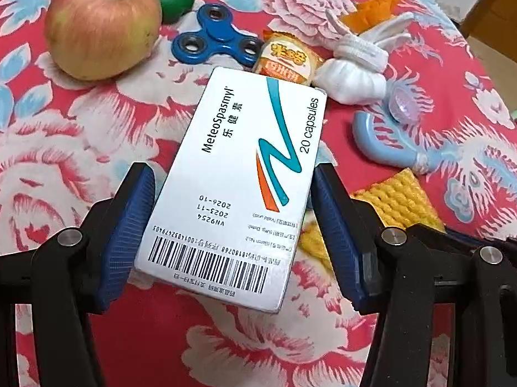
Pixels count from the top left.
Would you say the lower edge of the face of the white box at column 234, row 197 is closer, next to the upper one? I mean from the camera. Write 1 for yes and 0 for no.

1

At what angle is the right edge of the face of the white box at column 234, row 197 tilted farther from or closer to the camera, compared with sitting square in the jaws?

1° farther

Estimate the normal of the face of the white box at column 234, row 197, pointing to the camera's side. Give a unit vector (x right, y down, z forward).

x=0.09, y=-0.36, z=-0.93

